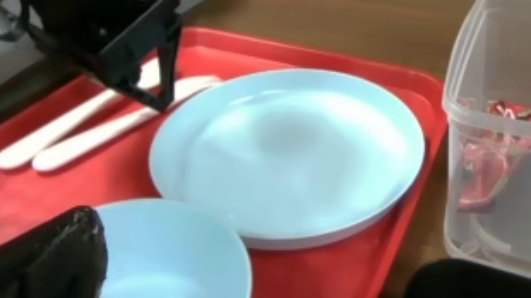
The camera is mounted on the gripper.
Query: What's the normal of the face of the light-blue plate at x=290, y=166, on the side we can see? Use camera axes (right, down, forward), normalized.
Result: (-0.08, -0.78, -0.63)
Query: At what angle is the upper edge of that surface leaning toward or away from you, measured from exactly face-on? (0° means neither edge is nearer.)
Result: away by 49°
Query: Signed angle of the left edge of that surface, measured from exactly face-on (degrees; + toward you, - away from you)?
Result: -5
